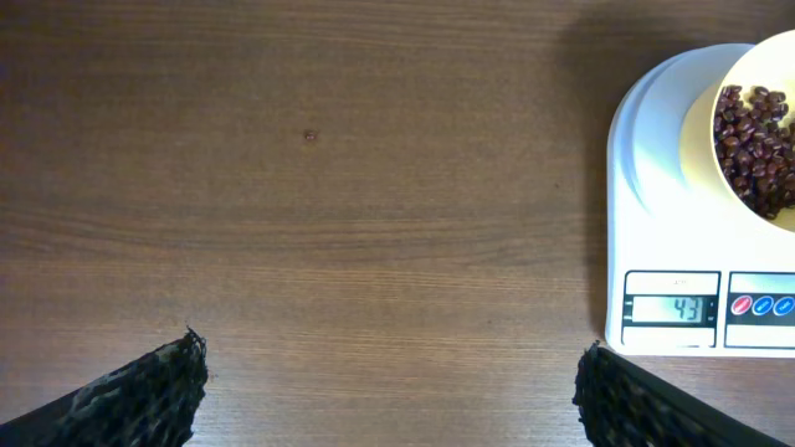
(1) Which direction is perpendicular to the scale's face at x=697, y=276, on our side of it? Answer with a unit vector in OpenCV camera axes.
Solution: [-0.03, 0.07, -1.00]
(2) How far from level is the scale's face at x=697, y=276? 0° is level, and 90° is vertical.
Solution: 7 degrees
